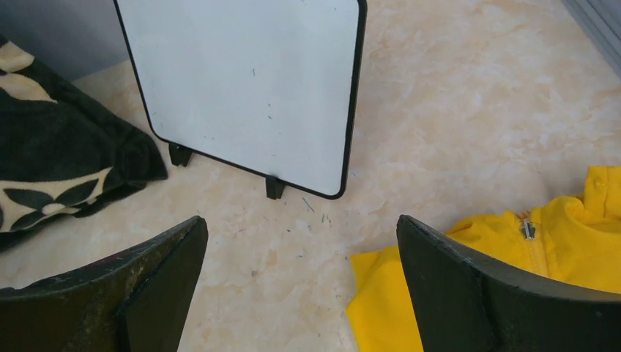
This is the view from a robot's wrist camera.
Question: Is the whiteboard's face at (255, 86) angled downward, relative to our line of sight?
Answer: yes

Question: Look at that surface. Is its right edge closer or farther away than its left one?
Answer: closer

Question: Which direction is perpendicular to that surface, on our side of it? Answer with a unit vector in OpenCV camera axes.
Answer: [-0.46, 0.51, -0.73]

